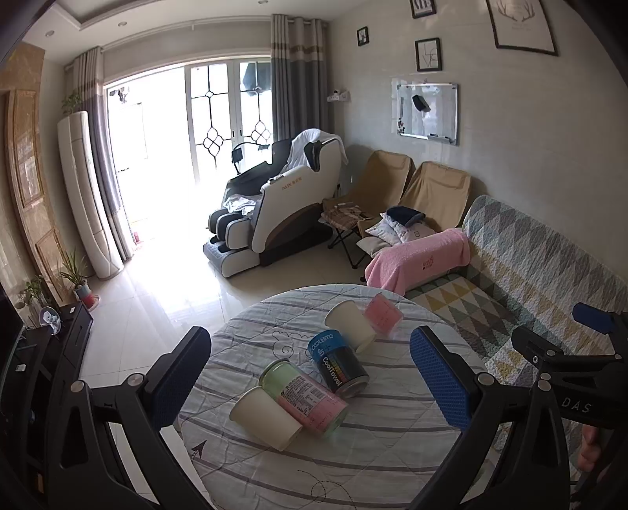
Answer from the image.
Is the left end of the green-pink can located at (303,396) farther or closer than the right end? farther
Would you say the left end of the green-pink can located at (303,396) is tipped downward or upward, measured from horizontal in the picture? up
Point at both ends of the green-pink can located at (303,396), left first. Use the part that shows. (268,366) and (339,424)
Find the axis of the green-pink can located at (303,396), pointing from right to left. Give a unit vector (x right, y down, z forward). (-0.74, -0.34, 0.58)
